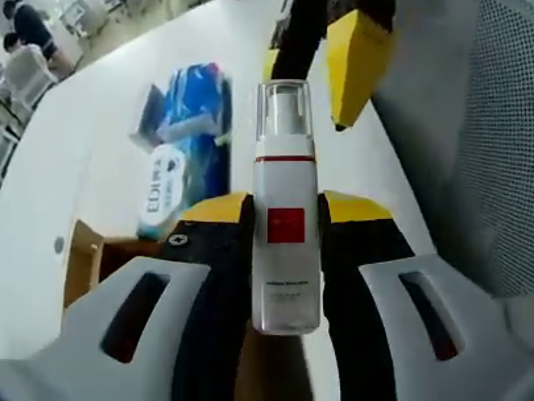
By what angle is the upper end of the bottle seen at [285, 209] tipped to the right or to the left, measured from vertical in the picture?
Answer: 1 degree left
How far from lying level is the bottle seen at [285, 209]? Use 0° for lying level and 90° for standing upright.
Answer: 11 degrees
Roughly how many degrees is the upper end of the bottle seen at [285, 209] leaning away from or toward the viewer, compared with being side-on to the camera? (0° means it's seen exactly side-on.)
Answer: 11 degrees away
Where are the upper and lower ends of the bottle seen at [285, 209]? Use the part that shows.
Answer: [282, 80] and [287, 334]
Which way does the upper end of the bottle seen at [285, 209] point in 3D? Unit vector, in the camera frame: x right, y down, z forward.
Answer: x=0.00, y=-0.98, z=0.19
